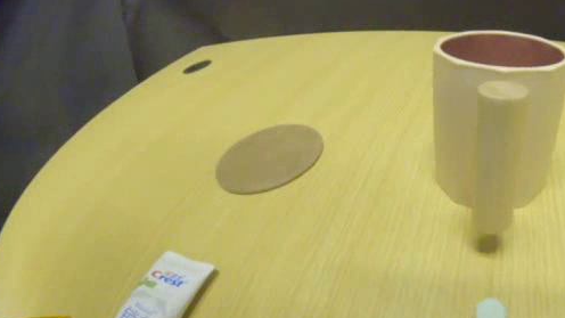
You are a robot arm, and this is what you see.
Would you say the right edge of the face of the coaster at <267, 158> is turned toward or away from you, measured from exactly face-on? Toward me
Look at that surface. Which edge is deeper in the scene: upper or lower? The upper edge
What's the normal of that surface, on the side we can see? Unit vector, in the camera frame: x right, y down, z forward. [-0.30, -0.79, -0.54]
